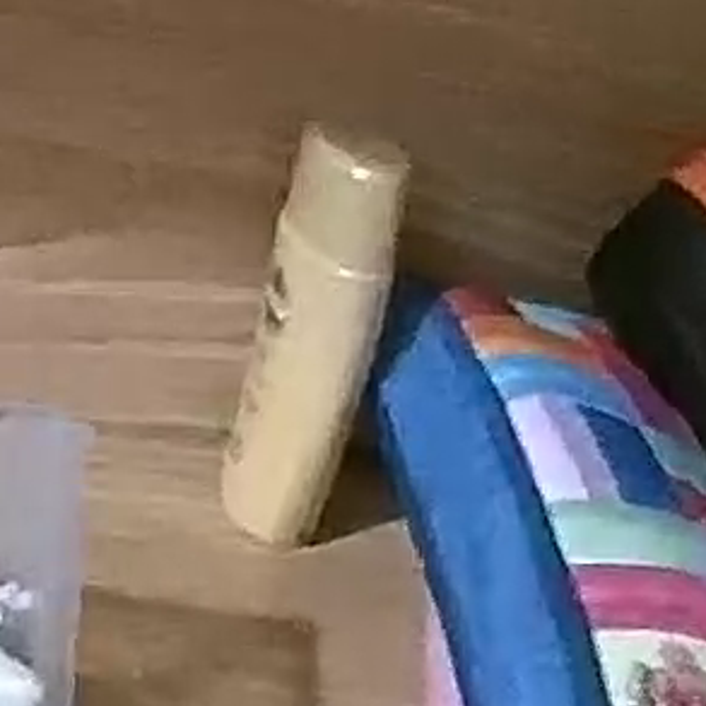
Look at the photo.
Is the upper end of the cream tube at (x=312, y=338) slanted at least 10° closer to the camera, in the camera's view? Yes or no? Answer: Yes
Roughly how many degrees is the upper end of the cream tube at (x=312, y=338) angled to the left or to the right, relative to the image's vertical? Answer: 14° to the right
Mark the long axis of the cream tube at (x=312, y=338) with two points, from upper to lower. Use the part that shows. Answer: (x=357, y=133) and (x=257, y=541)
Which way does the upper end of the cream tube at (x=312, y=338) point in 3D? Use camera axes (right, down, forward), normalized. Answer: x=0.25, y=-0.86, z=-0.44
